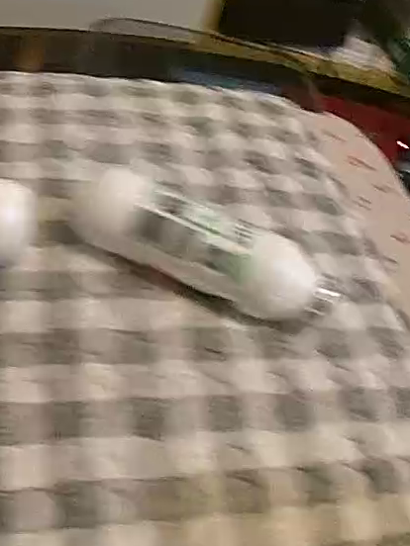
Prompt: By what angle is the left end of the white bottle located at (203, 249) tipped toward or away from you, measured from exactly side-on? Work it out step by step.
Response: Ends: left (75, 192); right (329, 311)
Axis, right to left (right, down, forward): (-0.90, -0.43, 0.04)
Result: 4° away.

